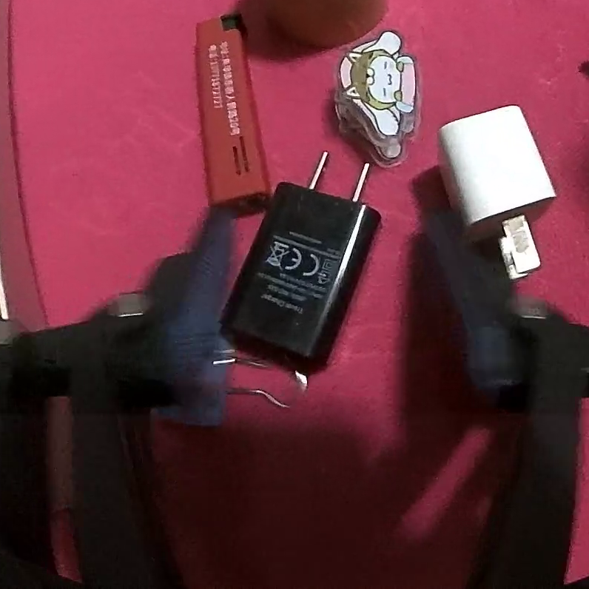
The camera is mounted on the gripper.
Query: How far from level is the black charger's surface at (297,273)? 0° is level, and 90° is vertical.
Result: 2°
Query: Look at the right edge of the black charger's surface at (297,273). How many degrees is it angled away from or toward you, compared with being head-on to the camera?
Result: toward me by 8°
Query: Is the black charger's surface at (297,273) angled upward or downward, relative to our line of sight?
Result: upward
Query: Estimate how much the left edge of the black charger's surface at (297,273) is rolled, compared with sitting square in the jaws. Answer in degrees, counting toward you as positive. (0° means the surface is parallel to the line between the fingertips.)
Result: -6
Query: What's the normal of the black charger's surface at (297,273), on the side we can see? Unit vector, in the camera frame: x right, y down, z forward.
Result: x=-0.15, y=-0.17, z=-0.97
